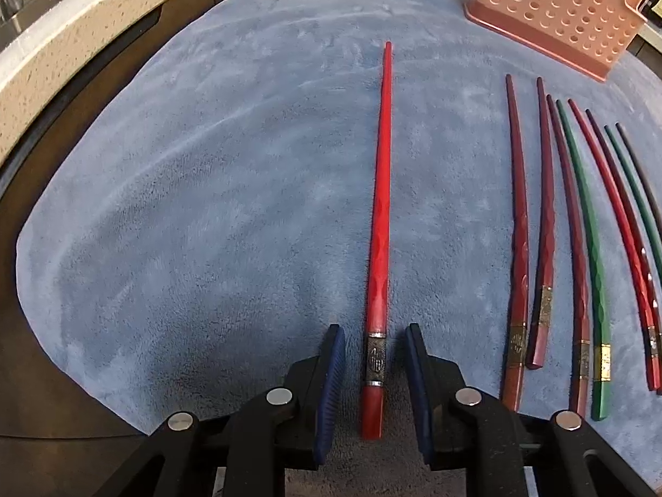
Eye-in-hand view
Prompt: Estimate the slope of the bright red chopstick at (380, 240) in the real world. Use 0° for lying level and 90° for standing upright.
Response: 0 degrees

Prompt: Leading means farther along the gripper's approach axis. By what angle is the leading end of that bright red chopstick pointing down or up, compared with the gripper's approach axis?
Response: 48 degrees up

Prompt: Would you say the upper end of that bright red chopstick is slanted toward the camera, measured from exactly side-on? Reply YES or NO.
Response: NO

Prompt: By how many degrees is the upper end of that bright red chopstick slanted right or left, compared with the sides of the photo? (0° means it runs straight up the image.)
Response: 2 degrees right

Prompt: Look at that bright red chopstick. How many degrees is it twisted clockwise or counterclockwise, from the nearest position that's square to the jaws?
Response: 3 degrees clockwise

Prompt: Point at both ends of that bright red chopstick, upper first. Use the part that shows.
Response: (387, 41) and (371, 439)

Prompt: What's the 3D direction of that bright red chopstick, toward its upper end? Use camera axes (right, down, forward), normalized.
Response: [0.10, -0.90, 0.43]

